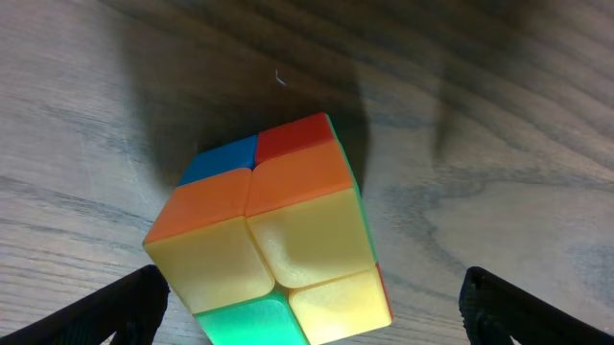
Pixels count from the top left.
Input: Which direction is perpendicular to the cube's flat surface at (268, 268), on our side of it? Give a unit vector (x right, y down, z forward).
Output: (0.04, 0.44, -0.90)
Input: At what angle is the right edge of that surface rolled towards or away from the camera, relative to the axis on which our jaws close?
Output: Away by 3°
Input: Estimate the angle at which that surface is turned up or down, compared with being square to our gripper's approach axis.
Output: 0°
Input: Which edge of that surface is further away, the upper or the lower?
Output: Lower
